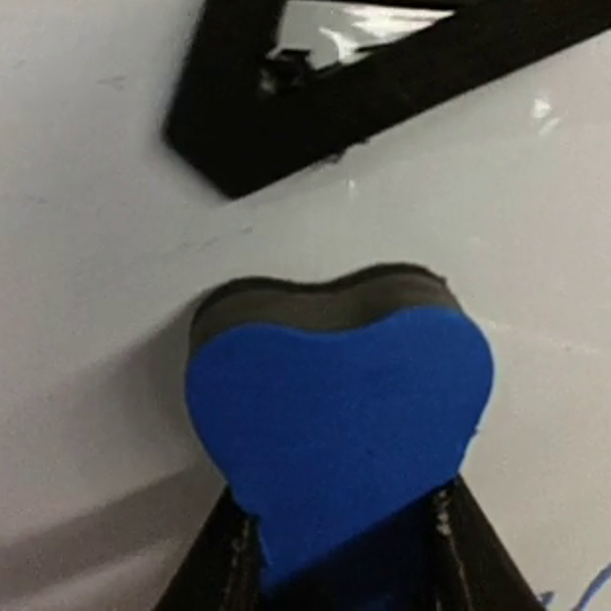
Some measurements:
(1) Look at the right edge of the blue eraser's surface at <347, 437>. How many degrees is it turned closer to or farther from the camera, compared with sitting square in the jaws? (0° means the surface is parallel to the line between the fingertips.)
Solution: 7 degrees farther
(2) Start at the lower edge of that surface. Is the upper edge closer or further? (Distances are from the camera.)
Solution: closer
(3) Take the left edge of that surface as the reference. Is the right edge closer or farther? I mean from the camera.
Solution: farther
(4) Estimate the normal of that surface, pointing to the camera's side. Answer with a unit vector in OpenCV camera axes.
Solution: (0.08, 0.33, -0.94)
